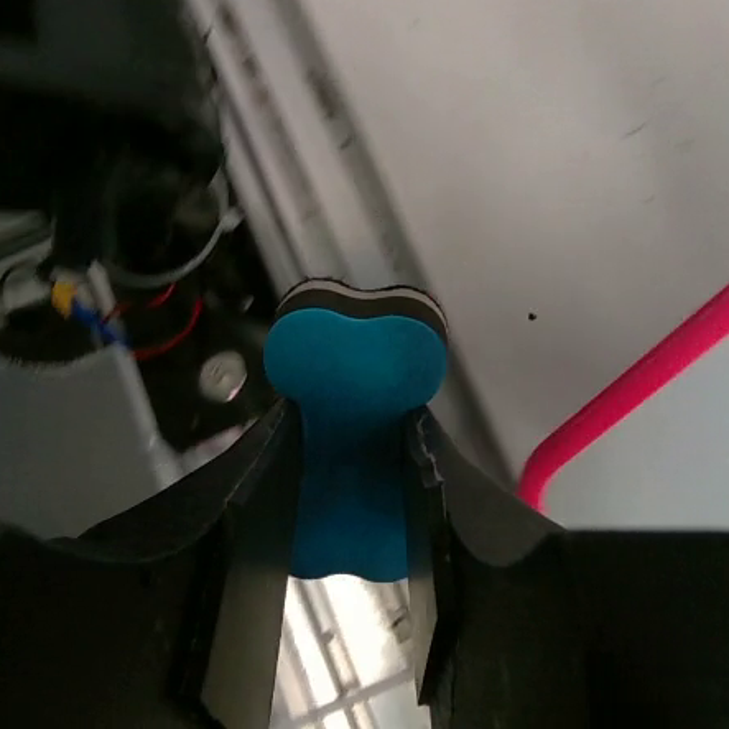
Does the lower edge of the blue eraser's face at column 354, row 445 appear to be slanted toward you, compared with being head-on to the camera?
No
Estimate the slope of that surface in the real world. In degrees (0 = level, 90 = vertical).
38°
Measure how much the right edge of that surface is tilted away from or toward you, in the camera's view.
3° toward
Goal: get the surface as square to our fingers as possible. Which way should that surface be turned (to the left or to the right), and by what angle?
0°
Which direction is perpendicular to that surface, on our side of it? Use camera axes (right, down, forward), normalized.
[-0.03, 0.47, -0.88]
